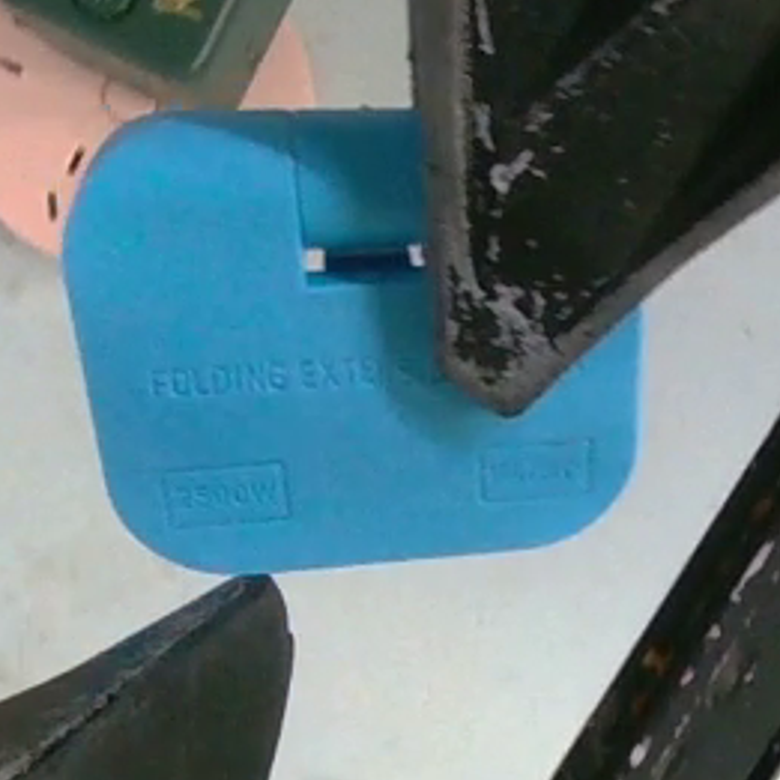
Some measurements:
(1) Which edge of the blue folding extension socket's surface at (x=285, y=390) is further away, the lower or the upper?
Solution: the lower edge
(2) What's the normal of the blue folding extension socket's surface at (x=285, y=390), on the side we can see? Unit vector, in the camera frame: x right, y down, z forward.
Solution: (0.03, 0.44, -0.90)
